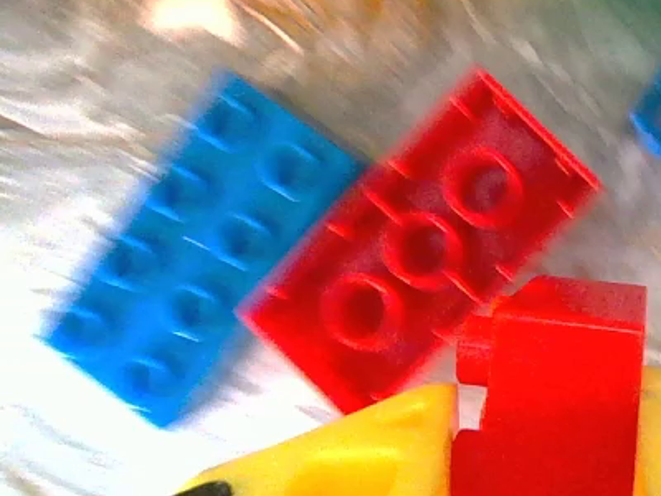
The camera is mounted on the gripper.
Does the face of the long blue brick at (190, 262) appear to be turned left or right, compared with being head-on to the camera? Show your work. Normal (right, down, forward): (-0.33, 0.05, -0.94)
Result: Left.
